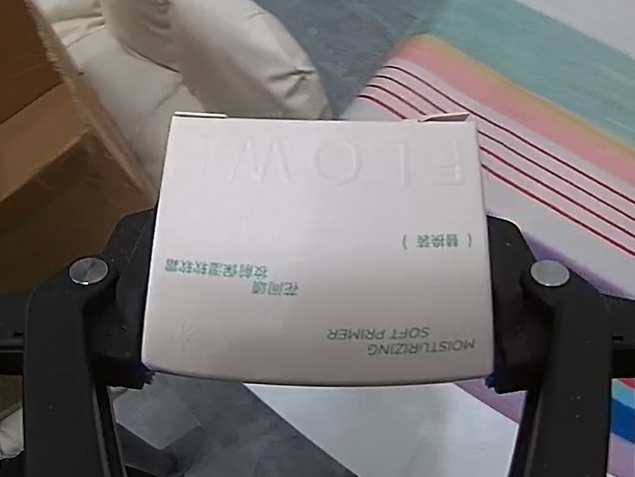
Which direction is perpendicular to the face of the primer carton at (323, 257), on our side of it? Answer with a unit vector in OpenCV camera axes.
x=-0.02, y=-0.20, z=-0.98
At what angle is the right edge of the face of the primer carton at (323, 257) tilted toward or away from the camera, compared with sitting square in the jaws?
toward the camera by 2°
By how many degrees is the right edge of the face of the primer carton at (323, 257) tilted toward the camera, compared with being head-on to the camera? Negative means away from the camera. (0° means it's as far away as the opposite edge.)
1
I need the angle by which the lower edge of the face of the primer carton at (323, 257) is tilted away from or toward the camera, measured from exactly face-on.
toward the camera by 9°
